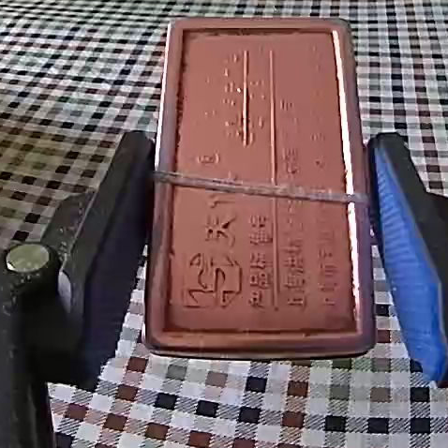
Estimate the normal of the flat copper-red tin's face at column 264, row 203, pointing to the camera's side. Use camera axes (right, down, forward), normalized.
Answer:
(-0.07, -0.26, -0.96)
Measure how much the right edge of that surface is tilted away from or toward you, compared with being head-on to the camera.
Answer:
0 degrees.
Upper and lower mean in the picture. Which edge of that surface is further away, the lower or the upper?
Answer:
The upper edge.
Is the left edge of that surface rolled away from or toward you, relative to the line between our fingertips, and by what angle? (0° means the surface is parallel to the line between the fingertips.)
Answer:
1 degree away from me.
